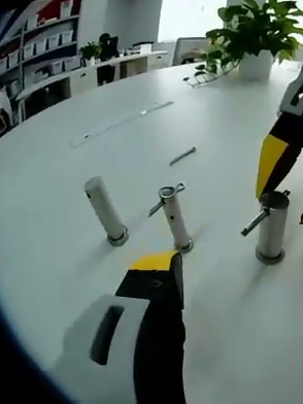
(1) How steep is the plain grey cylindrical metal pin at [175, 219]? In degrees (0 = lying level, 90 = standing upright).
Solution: 89 degrees
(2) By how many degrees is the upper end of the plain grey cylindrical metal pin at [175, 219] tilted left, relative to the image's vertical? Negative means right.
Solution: 17
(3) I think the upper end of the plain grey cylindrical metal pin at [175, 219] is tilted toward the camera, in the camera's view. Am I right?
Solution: yes
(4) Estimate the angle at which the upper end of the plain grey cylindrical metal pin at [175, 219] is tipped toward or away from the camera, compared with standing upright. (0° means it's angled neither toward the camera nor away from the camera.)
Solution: toward by 1 degree
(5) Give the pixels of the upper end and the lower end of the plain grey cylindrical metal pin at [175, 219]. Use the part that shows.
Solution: [165, 186] and [186, 252]
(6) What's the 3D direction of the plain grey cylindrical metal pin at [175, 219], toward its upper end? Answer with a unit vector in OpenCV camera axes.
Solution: (-0.25, -0.73, -0.63)
